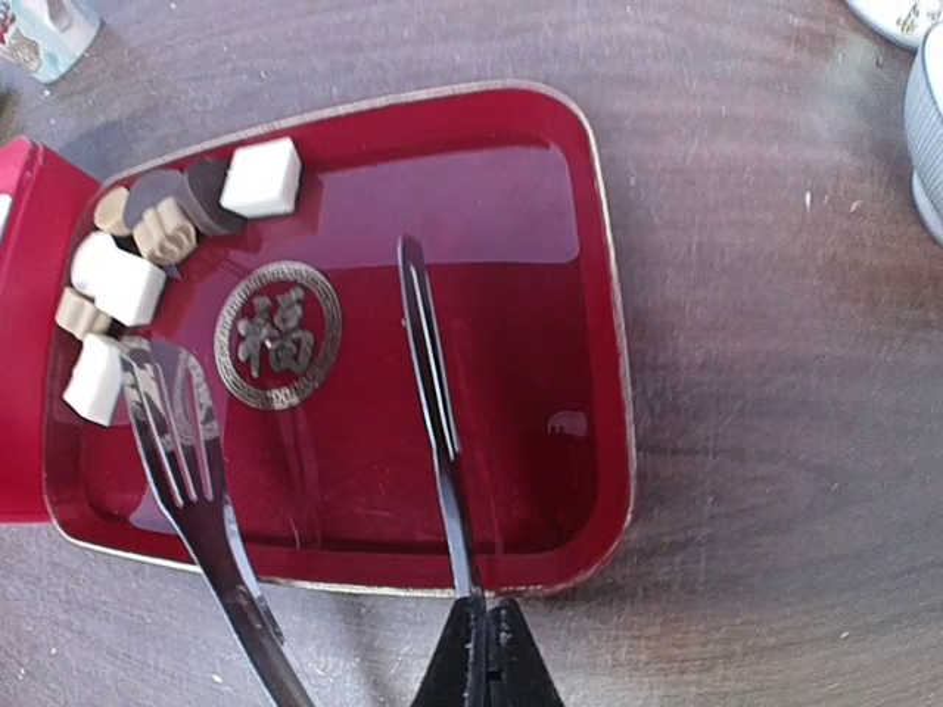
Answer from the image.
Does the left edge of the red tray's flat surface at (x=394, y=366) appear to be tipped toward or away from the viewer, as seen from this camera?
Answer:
away from the viewer
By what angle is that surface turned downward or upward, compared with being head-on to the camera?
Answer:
upward by 11 degrees
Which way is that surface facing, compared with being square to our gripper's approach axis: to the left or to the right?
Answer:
to the left
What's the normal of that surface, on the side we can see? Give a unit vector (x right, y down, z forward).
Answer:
x=-0.15, y=-0.21, z=-0.97
